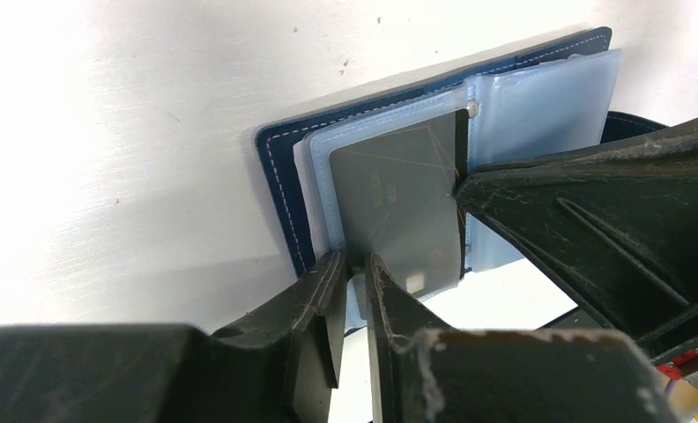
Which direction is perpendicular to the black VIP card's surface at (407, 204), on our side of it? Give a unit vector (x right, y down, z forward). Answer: [0.37, 0.44, -0.82]
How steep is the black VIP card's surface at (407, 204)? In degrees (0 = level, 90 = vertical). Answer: 4 deg
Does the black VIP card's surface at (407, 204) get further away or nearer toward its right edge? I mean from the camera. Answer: further away
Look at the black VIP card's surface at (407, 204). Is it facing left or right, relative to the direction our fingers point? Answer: right
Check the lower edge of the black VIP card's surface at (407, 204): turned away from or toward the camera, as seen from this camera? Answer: away
